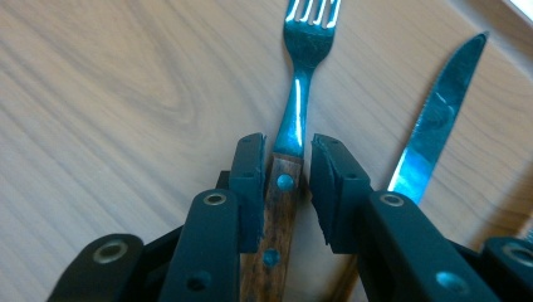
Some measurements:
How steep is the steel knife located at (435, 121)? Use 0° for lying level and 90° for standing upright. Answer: 1°
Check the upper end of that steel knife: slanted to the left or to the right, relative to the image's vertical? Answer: right
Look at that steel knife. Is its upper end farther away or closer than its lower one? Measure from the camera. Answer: farther away
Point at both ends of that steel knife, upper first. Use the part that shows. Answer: (475, 32) and (402, 196)
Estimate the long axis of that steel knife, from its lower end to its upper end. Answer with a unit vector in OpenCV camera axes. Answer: (0.51, -0.83, 0.24)
